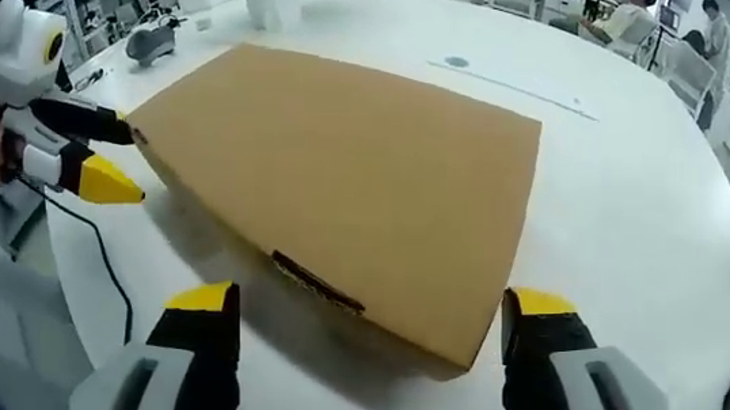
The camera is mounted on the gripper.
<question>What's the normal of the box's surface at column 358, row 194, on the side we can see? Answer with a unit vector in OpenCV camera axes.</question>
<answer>x=-0.03, y=-0.61, z=-0.79</answer>
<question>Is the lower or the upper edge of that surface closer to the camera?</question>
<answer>Lower.</answer>
